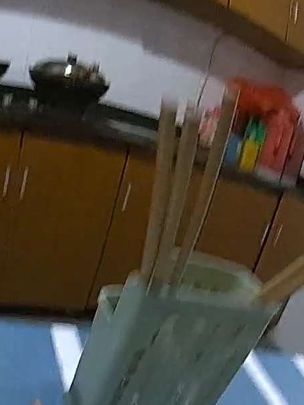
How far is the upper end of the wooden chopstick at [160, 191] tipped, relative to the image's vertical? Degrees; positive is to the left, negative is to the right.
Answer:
-8
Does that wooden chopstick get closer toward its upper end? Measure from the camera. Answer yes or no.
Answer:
yes
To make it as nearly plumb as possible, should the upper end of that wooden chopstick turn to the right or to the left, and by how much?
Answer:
turn it right by 7°
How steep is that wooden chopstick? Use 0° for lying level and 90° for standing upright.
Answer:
61°
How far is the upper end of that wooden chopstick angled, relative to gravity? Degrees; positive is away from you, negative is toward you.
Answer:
-28
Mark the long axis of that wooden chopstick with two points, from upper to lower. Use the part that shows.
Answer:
[170, 101] and [144, 281]
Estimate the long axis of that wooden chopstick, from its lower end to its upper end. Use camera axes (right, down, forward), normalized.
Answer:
[0.13, -0.77, -0.63]
